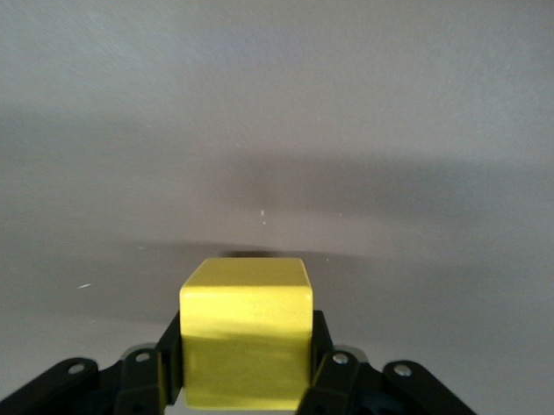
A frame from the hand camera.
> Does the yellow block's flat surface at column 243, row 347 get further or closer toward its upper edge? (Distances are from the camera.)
Closer.
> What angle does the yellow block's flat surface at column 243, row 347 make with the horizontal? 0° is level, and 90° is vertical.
11°.
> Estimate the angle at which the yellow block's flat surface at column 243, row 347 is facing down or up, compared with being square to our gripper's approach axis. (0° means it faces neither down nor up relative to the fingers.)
2° up.
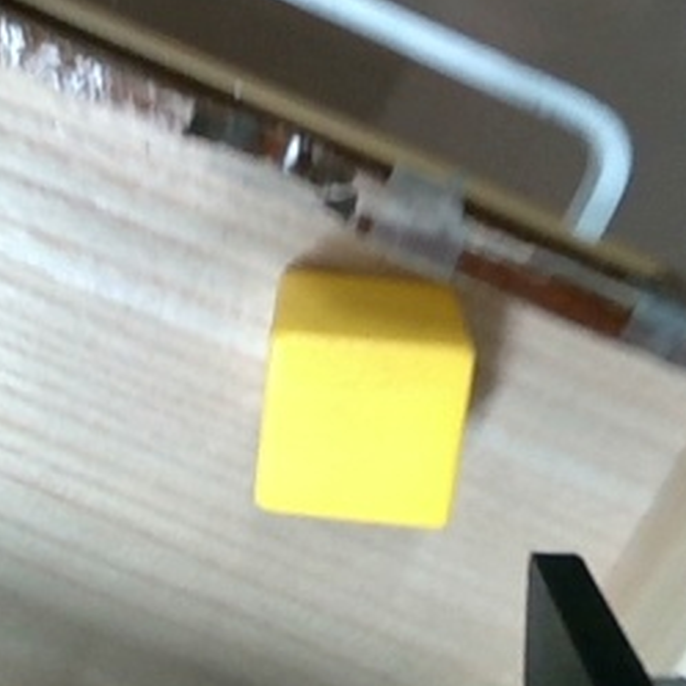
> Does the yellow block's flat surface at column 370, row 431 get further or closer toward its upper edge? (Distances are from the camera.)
Closer.
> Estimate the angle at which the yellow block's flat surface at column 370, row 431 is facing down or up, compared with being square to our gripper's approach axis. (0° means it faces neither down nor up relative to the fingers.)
9° down.
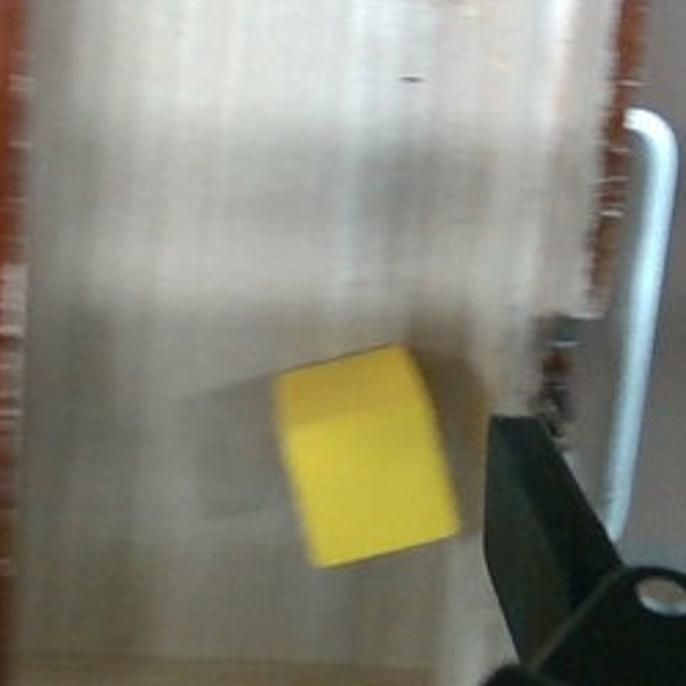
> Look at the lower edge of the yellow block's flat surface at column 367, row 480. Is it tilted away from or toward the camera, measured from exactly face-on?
Away from the camera.
